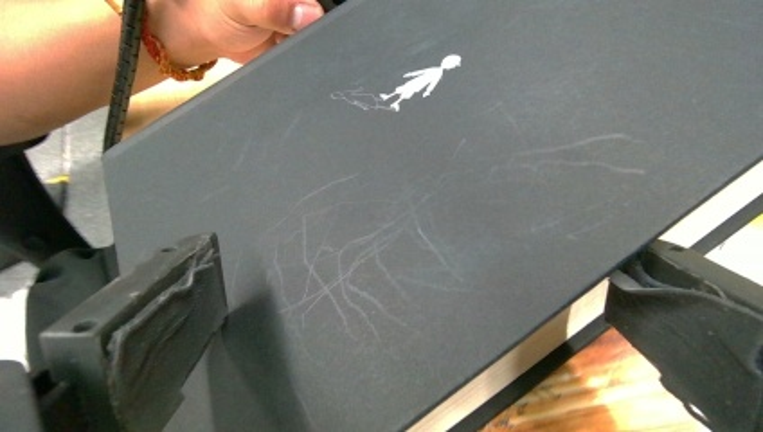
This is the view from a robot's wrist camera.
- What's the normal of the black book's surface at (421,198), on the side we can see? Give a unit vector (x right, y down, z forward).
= [-0.25, -0.51, -0.82]
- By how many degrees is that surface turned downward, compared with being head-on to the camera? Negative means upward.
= -34
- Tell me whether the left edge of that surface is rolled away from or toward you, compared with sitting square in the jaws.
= Away from me
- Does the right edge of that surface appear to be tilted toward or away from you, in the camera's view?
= Toward me
